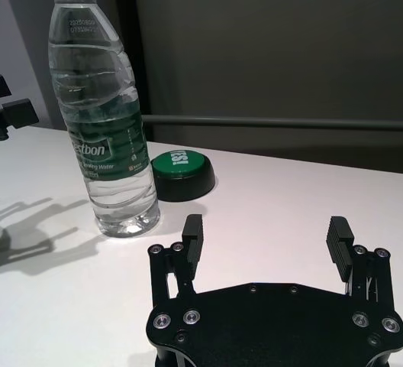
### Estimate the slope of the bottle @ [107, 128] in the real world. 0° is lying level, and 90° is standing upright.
87 deg.

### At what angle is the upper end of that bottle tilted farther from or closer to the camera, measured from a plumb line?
3 deg farther.

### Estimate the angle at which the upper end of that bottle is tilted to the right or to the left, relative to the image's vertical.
15 deg left.

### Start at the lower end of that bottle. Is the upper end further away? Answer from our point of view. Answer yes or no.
No.

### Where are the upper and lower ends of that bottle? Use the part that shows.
[71, 0] and [136, 235]

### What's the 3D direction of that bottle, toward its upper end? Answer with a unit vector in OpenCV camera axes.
x=-0.11, y=-0.88, z=-0.47

